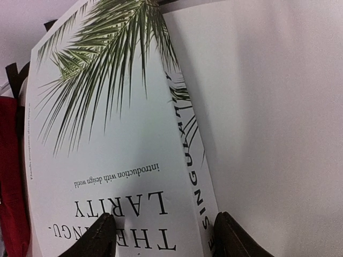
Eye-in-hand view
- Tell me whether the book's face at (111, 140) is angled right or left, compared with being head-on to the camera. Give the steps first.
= Normal (right, down, forward): [-0.41, -0.13, -0.90]
Result: Left
